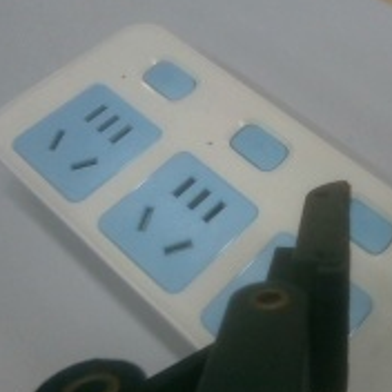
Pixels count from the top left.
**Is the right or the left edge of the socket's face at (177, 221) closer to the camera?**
Right.

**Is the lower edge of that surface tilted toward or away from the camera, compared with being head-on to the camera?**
Toward.

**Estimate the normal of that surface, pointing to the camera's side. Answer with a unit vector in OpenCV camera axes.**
(-0.21, -0.48, -0.85)

